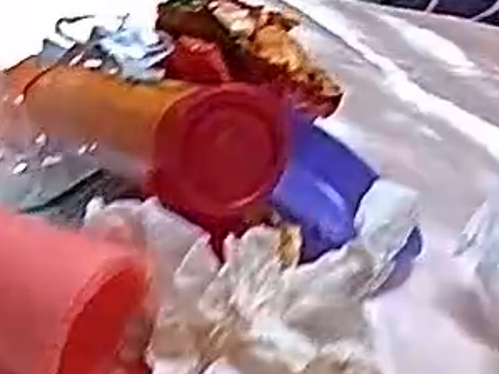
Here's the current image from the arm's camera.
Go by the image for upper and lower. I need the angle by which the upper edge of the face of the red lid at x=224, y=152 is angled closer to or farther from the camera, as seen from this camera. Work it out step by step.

Normal (right, down, forward): (0.46, 0.12, -0.88)
Result: 5° closer

